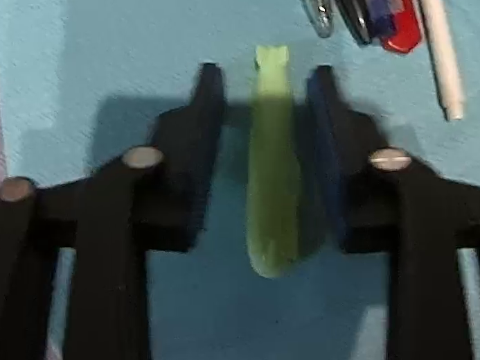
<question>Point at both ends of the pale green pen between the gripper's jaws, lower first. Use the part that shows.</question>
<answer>(271, 277) and (273, 46)</answer>
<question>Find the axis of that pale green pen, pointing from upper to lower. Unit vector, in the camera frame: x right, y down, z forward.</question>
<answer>[-0.03, 1.00, -0.04]</answer>
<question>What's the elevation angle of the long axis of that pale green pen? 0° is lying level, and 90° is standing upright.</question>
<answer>2°</answer>
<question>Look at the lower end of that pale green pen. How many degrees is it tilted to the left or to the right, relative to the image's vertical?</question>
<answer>0°</answer>
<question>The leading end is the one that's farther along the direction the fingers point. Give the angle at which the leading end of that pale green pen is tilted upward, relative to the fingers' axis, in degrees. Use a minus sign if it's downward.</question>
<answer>44</answer>
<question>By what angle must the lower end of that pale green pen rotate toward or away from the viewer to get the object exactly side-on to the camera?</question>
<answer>turn it away from the viewer by 5°</answer>
